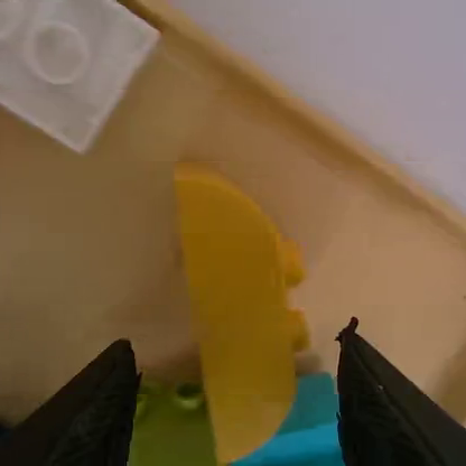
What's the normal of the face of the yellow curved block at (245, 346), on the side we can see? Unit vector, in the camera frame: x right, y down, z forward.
[0.12, 0.22, -0.97]

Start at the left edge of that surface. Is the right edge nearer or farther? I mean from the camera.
farther

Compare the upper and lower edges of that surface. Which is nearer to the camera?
the upper edge

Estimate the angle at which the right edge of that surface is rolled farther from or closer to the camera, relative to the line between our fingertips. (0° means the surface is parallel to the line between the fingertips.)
farther from the camera by 7°

